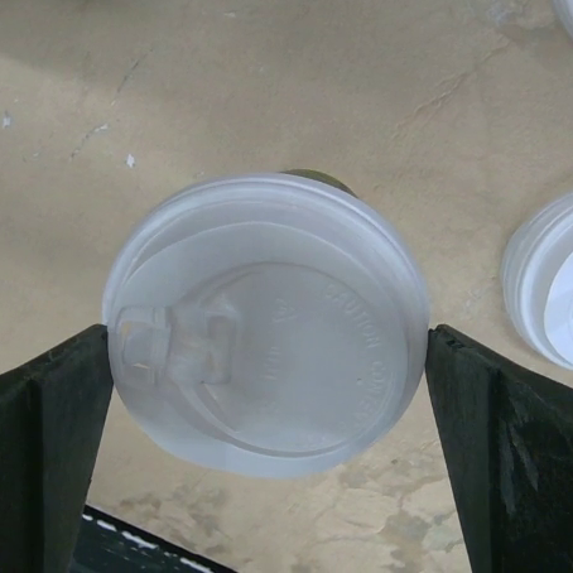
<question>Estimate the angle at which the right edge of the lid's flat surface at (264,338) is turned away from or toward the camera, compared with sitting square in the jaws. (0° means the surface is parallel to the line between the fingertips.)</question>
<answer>toward the camera by 5°</answer>
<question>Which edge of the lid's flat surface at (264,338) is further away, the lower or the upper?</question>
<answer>the lower edge</answer>
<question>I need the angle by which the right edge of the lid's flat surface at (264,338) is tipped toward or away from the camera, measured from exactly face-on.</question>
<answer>toward the camera by 7°</answer>
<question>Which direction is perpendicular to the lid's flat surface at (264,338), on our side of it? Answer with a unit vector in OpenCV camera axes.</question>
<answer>[-0.07, 0.38, -0.92]</answer>
